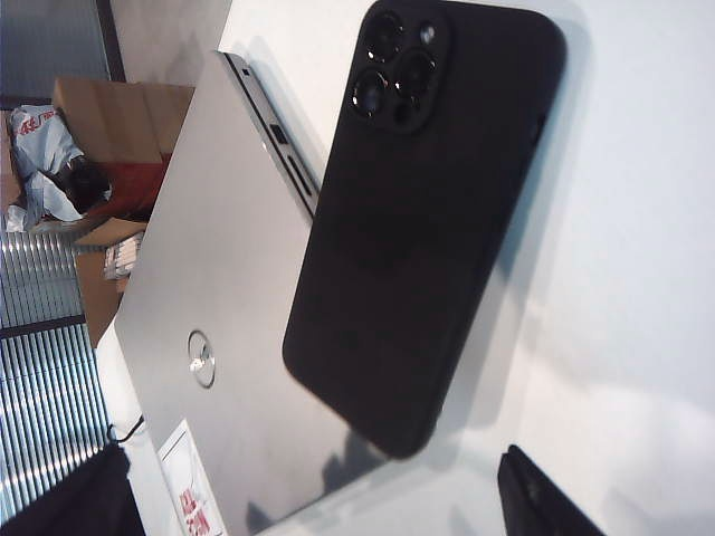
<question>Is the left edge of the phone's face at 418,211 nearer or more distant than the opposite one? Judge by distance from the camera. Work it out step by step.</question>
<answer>Normal (right, down, forward): [-0.65, 0.06, -0.76]
Result: more distant</answer>
